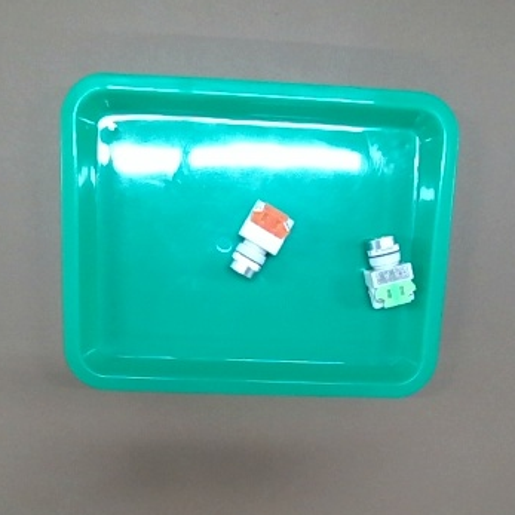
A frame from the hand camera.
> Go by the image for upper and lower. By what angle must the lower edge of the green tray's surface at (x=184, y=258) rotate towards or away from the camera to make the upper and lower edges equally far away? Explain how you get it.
Normal (right, down, forward): x=0.07, y=0.02, z=-1.00
Result: Turn it towards the camera by 1°
